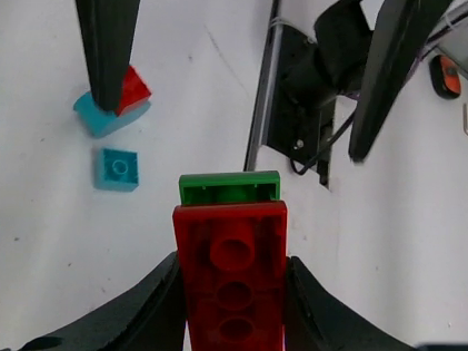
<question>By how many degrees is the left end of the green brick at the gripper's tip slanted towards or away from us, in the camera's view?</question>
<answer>Away from us by 5°</answer>
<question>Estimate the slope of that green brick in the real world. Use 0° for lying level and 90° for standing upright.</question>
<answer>37°</answer>
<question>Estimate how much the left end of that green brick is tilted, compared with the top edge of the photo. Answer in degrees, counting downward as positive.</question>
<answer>3</answer>
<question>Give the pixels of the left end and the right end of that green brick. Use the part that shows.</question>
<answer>(180, 191) and (279, 185)</answer>
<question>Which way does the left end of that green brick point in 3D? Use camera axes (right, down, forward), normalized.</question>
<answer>[-1.00, 0.06, 0.07]</answer>
